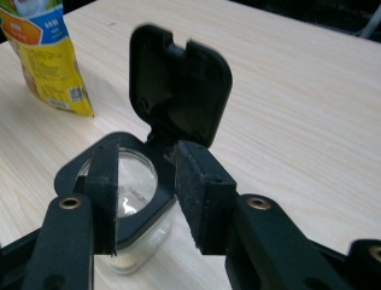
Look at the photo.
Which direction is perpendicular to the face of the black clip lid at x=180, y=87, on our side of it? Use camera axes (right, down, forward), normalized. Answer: x=-0.60, y=0.50, z=-0.63
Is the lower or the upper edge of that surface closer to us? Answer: The upper edge.
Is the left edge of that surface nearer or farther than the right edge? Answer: Farther.
